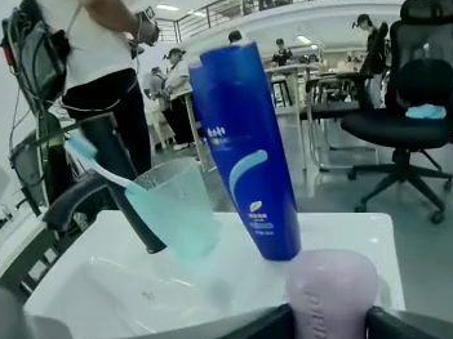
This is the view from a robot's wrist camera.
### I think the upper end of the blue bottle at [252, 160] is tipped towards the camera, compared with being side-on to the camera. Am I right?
Yes

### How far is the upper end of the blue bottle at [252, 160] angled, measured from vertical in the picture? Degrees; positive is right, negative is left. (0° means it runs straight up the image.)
-18

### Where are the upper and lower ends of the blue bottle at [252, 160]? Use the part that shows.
[220, 48] and [289, 259]

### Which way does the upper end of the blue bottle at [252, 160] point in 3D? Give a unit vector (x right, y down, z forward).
[-0.35, -0.90, -0.26]

